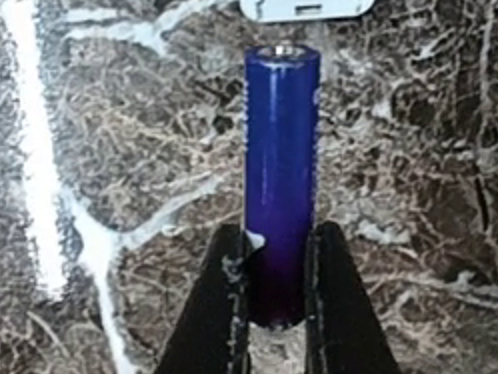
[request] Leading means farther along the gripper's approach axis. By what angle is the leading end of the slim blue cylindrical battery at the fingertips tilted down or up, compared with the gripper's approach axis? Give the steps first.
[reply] Ends: upper column 283, row 46; lower column 275, row 327
Axis, lower to upper (right, down, forward): x=0.02, y=-0.90, z=-0.43
Fingers: x=0.03, y=-0.76, z=0.65
Result: up by 66 degrees
